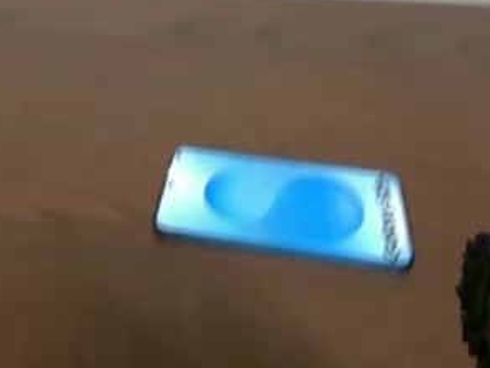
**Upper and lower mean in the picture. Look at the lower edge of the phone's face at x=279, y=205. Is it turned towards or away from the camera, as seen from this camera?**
towards the camera

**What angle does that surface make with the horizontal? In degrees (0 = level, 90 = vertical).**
0 degrees

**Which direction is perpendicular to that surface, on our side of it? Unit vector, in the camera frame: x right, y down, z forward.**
x=0.09, y=-0.70, z=-0.71

